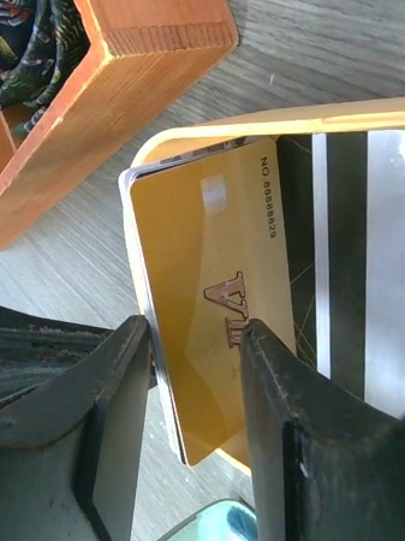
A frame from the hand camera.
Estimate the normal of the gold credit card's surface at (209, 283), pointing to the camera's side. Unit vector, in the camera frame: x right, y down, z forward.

x=0.60, y=0.22, z=-0.77

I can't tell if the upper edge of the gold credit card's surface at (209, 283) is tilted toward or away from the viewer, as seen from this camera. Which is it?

Toward

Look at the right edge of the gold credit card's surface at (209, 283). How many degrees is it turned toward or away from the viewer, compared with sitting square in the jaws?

Away by 37 degrees

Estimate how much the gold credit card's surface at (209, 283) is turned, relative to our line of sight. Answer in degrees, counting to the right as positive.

39

